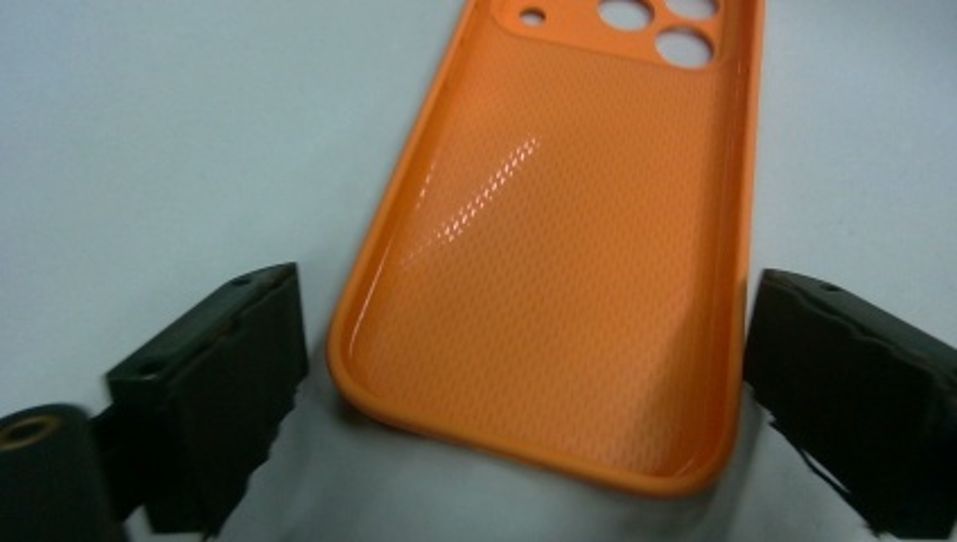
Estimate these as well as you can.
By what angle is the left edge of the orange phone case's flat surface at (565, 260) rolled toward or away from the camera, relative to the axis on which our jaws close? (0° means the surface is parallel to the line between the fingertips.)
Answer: Toward by 1°.
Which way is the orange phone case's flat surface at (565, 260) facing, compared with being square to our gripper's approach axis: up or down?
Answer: Up.
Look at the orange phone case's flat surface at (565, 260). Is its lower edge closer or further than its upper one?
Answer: Closer.
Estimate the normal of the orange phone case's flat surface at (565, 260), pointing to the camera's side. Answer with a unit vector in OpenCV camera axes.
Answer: x=0.02, y=-0.43, z=-0.90
